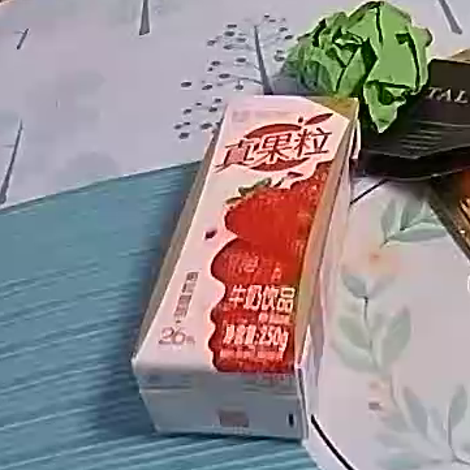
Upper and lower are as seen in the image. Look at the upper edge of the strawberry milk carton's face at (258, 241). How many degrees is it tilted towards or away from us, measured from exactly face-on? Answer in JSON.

{"direction": "away", "degrees": 46}

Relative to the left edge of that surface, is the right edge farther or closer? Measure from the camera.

Closer.

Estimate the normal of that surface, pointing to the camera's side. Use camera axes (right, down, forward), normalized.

x=-0.13, y=-0.72, z=-0.69

